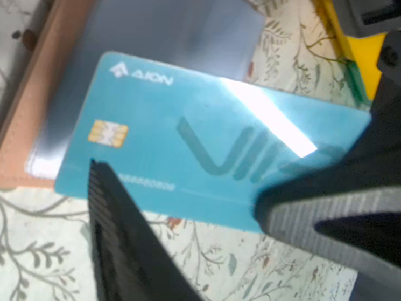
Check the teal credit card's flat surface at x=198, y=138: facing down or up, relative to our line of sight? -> Down
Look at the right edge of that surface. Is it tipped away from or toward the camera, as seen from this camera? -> Away
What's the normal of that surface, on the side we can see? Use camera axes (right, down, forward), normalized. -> x=0.38, y=0.66, z=-0.65
